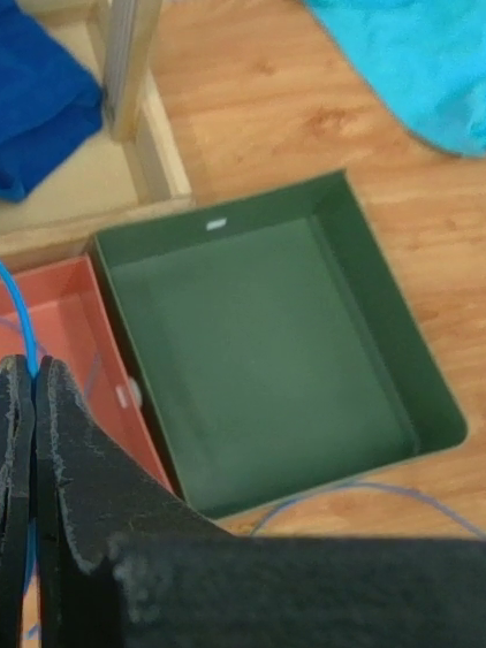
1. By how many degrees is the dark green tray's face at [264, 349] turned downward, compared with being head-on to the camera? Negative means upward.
-18
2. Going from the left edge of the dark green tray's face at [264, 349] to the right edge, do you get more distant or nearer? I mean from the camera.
more distant
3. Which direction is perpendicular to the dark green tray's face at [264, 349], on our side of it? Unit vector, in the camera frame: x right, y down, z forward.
(0.24, -0.34, -0.91)
